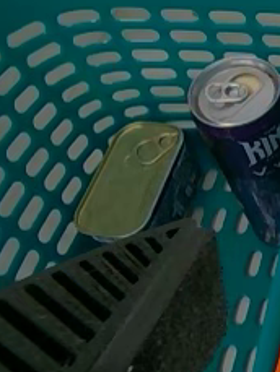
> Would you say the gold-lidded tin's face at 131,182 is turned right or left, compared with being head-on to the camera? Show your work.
Normal (right, down, forward): [-0.41, -0.55, -0.73]
Result: left
